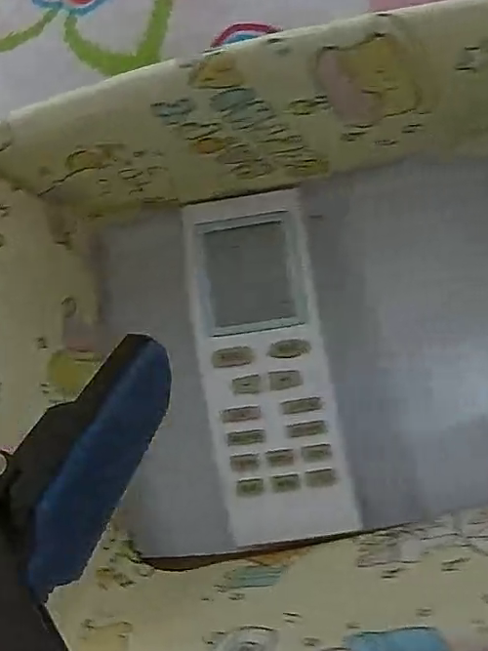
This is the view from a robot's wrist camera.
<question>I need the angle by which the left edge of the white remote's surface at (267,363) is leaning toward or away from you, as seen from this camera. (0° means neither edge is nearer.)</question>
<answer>away from me by 8 degrees</answer>
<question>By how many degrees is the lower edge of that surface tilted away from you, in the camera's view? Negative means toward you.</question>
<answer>-2</answer>
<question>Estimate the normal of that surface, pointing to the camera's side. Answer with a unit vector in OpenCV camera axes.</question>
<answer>x=-0.17, y=-0.10, z=-0.98</answer>
